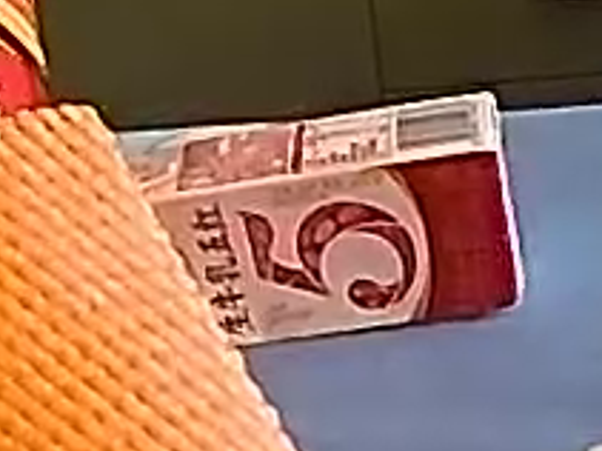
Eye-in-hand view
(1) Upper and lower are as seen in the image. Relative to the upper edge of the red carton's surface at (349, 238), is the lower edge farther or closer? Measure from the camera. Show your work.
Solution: Normal (right, down, forward): x=-0.07, y=0.45, z=-0.89
Result: Farther
